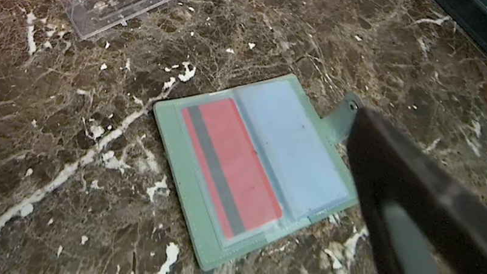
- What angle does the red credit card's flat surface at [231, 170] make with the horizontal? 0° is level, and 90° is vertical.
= 1°
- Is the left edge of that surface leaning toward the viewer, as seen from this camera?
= yes
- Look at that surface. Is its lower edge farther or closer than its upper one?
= closer
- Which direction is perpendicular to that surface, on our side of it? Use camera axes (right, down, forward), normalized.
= [0.46, -0.40, -0.80]
